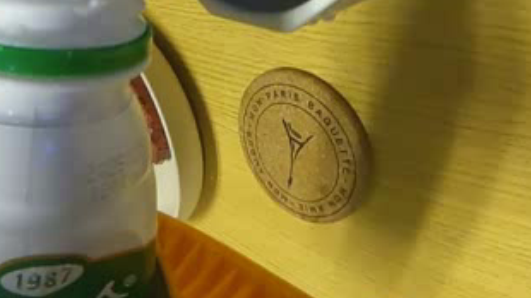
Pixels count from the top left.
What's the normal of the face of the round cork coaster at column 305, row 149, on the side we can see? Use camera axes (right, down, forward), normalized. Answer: (-0.75, 0.36, -0.56)
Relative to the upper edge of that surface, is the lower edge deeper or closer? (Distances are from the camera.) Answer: deeper
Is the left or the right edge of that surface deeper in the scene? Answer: left
